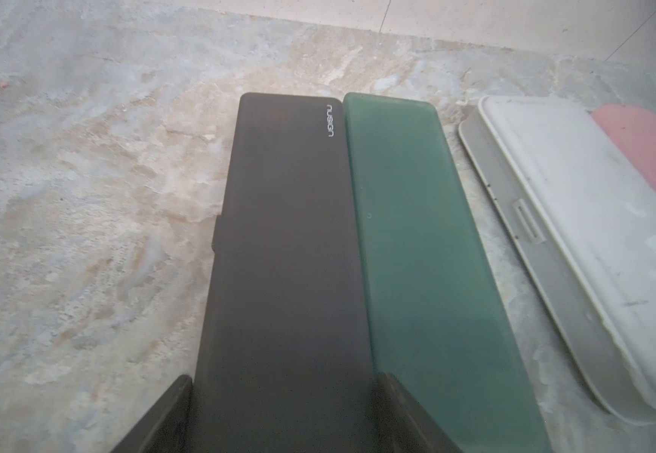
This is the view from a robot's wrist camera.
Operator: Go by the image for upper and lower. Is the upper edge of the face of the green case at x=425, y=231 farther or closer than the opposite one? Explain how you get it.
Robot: Normal (right, down, forward): [0.21, -0.51, -0.83]
Result: farther
